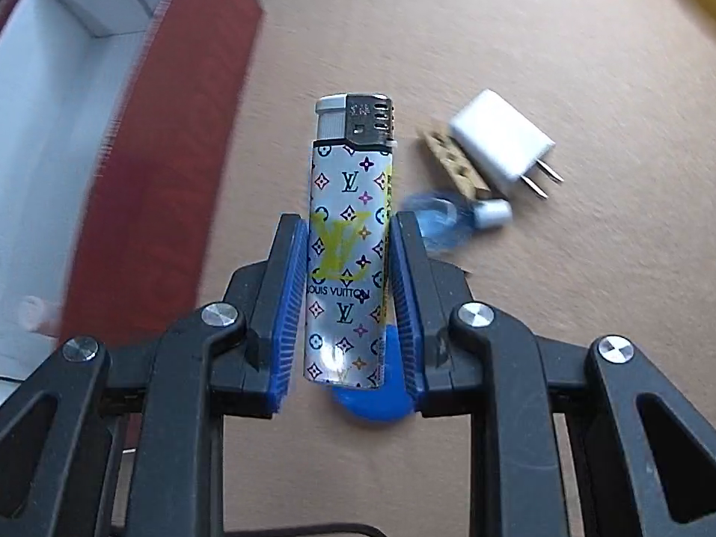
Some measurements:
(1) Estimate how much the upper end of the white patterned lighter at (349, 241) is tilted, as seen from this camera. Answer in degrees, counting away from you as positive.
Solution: -6
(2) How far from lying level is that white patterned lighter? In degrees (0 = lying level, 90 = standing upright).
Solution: 19°
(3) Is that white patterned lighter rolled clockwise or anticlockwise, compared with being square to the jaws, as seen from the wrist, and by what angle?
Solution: clockwise by 3°
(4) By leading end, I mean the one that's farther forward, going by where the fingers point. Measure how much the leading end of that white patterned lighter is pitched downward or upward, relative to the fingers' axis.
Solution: up by 64°
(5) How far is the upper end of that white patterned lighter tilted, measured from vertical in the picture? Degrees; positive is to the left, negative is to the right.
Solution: -3
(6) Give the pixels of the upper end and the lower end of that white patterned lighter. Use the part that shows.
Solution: (357, 93) and (341, 389)
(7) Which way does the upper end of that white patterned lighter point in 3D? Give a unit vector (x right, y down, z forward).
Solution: [0.05, -0.99, -0.16]
